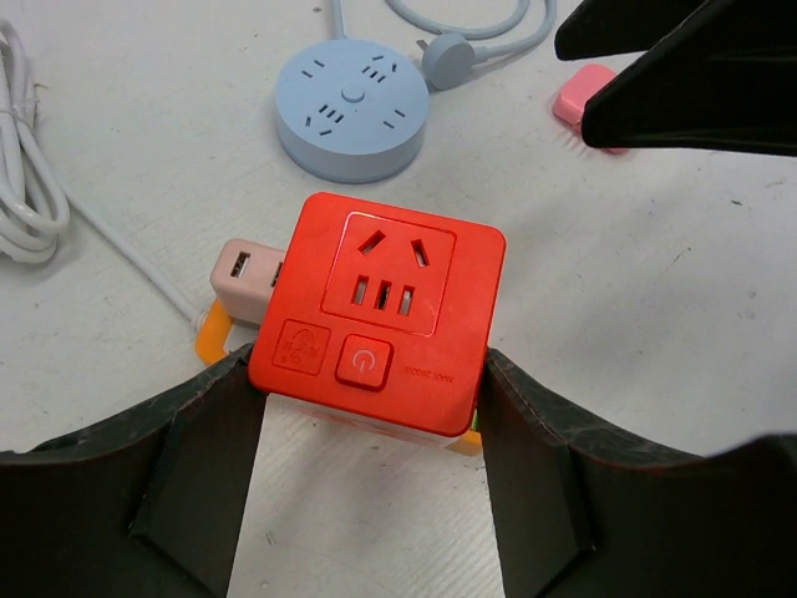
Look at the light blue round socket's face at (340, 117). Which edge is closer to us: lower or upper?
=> lower
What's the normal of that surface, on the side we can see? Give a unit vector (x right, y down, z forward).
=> x=0.11, y=-0.39, z=-0.91
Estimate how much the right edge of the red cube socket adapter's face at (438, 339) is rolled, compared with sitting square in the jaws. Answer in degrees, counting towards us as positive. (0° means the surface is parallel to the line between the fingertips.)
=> 1
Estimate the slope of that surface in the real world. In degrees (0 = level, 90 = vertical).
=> 8 degrees
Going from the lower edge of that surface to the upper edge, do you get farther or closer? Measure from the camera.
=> farther
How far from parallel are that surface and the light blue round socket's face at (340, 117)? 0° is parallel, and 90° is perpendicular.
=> 8 degrees
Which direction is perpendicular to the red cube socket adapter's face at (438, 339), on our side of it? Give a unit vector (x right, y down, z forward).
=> x=0.00, y=-0.32, z=-0.95
